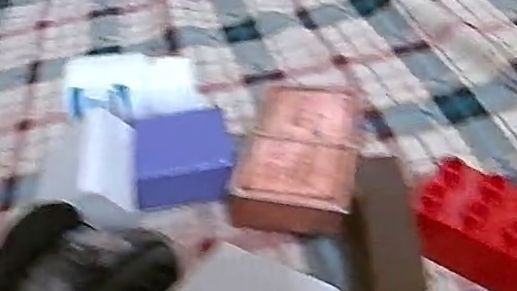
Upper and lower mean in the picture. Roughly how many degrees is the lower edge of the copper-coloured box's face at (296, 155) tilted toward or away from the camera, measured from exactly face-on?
49° toward.
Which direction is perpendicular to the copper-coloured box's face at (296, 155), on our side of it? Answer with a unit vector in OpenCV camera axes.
(-0.03, -0.77, -0.64)
